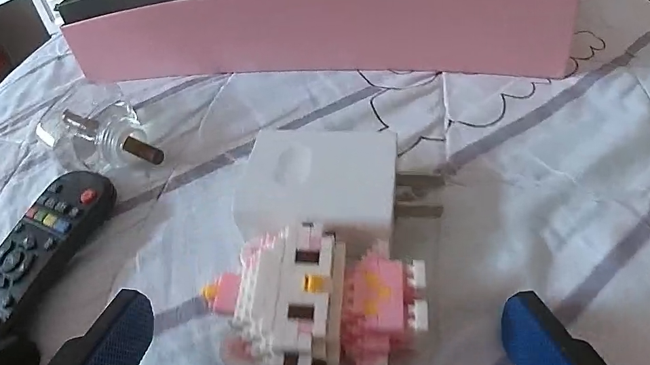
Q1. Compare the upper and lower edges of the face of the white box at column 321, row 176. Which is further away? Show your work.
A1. Normal (right, down, forward): [-0.13, -0.64, -0.76]
Result: The upper edge

